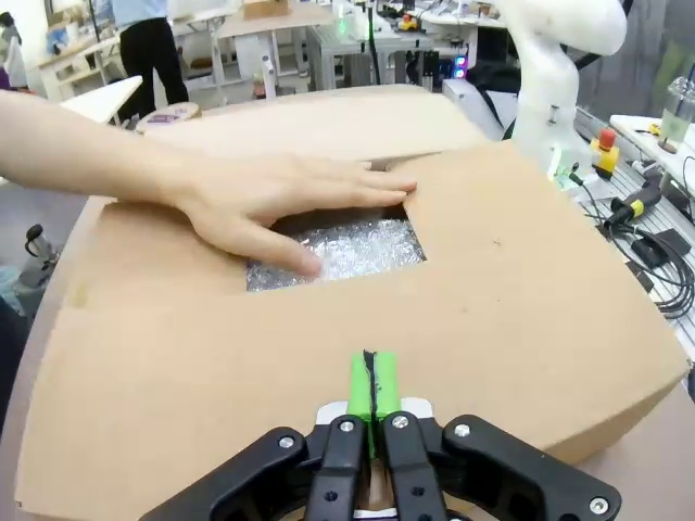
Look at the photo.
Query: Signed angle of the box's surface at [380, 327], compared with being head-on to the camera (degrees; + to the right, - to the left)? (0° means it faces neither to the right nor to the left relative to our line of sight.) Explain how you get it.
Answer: Normal (right, down, forward): (-0.06, -0.76, -0.65)
Result: 0
